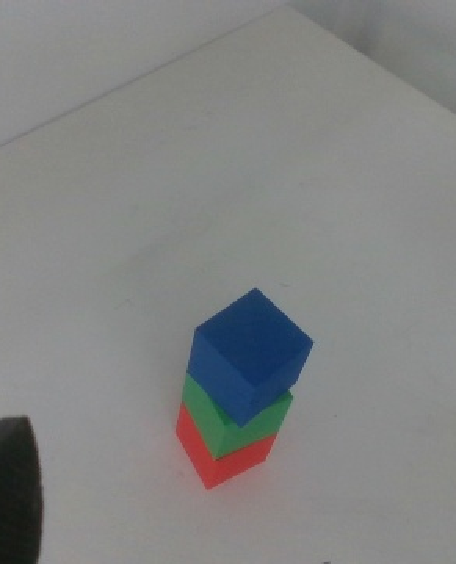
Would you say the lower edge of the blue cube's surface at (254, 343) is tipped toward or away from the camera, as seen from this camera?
toward
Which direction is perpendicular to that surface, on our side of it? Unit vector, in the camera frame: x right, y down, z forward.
(0.07, -0.57, -0.82)
